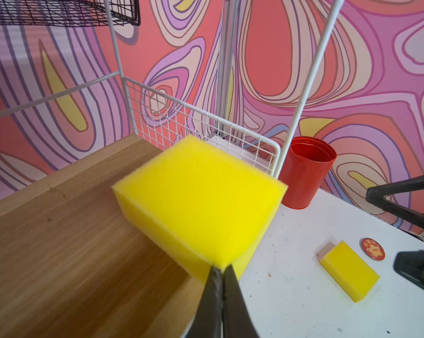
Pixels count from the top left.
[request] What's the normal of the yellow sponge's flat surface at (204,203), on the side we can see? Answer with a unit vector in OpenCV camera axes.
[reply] [0.01, -0.74, -0.68]
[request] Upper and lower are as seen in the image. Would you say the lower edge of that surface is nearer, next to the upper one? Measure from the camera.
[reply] yes
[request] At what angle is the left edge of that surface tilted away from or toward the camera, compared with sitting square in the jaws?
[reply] 2° toward
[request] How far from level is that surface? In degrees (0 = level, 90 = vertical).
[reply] 1°
